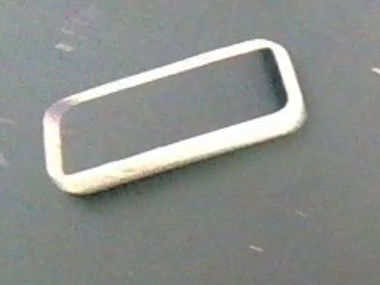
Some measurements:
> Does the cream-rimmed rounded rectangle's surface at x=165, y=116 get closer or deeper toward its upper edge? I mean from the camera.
deeper
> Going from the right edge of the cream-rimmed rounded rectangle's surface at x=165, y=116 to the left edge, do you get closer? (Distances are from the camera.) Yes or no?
no
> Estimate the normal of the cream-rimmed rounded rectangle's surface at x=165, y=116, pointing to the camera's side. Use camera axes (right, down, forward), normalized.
x=-0.35, y=-0.72, z=-0.60
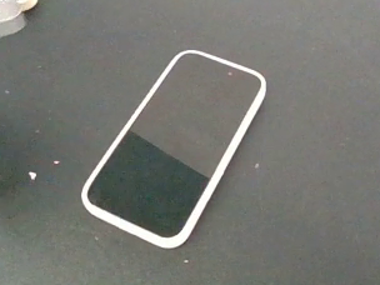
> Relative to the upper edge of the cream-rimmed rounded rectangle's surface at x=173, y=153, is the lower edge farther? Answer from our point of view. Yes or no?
no
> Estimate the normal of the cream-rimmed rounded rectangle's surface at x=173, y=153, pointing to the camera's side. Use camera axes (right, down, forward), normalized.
x=-0.04, y=-0.54, z=-0.84
